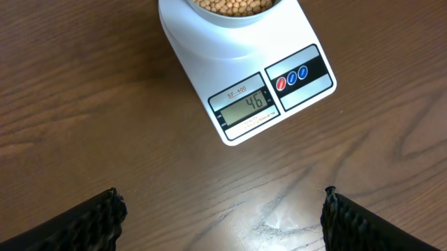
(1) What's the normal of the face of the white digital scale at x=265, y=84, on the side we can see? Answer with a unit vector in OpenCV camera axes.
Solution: (0.09, 0.06, -0.99)
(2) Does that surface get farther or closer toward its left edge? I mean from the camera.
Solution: closer
